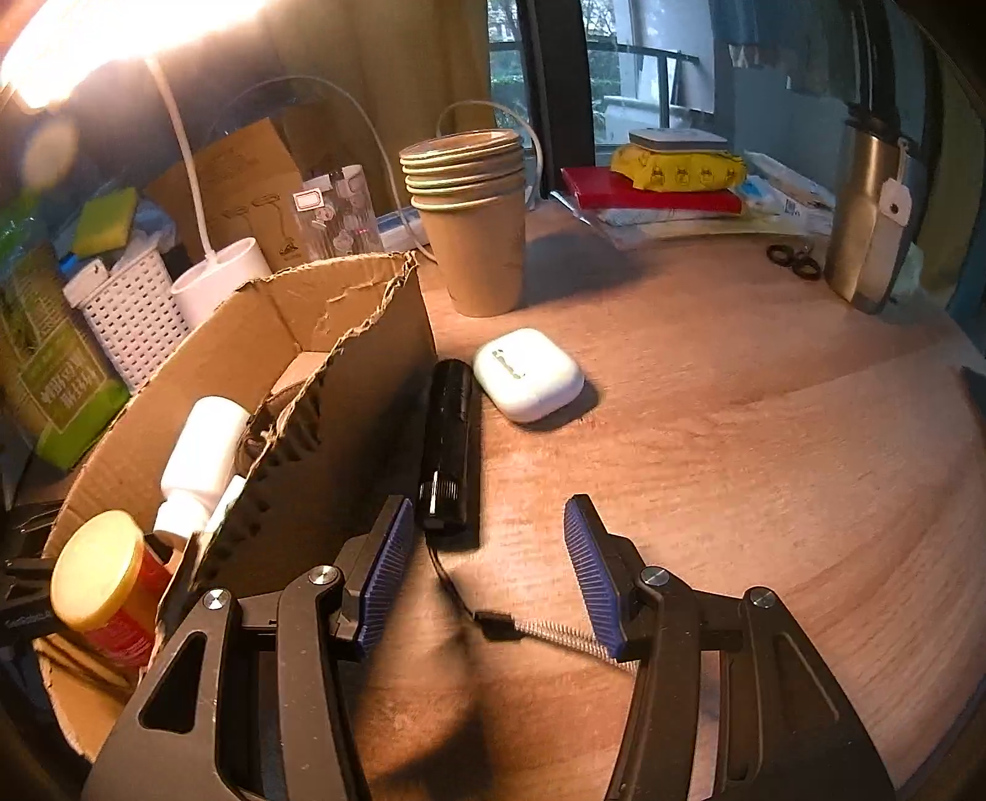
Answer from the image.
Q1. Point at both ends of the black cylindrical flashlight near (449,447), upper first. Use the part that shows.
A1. (458,359) and (442,535)

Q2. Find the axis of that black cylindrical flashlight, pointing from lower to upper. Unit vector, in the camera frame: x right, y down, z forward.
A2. (0.00, -0.72, 0.69)

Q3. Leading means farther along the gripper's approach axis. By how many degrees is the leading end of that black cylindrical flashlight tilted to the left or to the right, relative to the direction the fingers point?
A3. 1° right.

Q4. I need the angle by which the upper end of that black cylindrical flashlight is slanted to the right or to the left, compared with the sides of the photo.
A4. 5° right.

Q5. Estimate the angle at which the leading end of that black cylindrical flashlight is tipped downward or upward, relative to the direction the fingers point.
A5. 32° up.

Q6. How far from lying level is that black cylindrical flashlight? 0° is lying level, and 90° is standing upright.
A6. 1°.

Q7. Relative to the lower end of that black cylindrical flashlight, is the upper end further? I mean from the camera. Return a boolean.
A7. True

